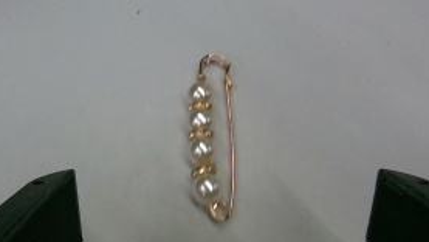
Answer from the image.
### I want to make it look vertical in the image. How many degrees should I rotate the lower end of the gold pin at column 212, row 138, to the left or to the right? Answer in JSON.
{"turn": "left", "degrees": 2}

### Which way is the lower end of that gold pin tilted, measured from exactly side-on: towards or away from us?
towards

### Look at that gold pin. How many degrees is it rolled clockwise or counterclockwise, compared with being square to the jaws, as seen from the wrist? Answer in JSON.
{"direction": "CCW", "degrees": 1}

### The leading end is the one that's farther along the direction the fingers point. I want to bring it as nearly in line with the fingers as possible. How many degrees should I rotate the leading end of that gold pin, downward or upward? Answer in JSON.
{"turn": "down", "degrees": 48}

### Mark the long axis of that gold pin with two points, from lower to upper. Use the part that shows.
column 215, row 221 and column 210, row 53

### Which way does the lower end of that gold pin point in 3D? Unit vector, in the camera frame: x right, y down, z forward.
(0.03, 0.86, -0.52)

